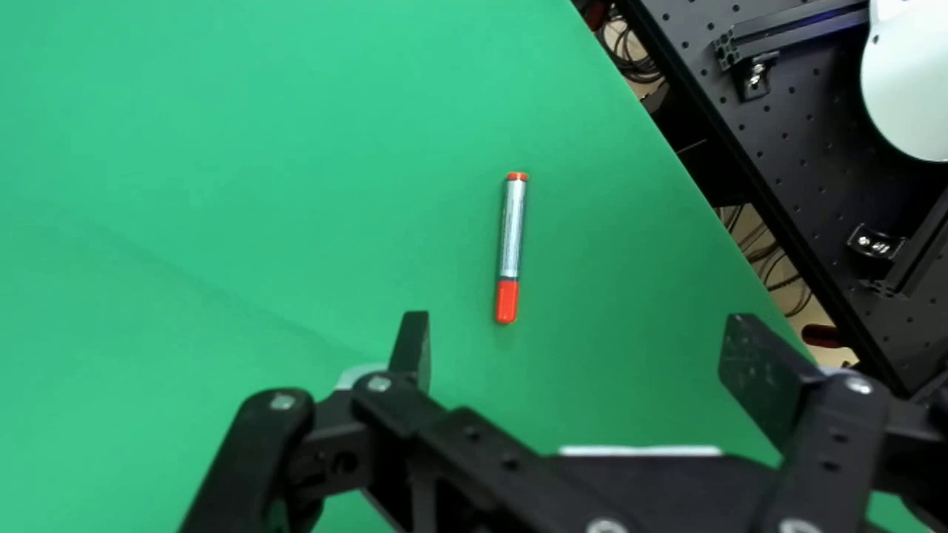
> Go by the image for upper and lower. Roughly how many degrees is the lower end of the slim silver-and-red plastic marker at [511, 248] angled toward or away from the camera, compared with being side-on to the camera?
Toward by 4°
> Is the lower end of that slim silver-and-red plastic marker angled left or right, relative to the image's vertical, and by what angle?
Left by 4°
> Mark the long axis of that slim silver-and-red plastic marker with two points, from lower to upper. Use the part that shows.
[505, 323] and [516, 171]
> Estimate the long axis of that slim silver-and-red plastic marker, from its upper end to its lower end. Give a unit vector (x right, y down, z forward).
[-0.07, 1.00, -0.04]
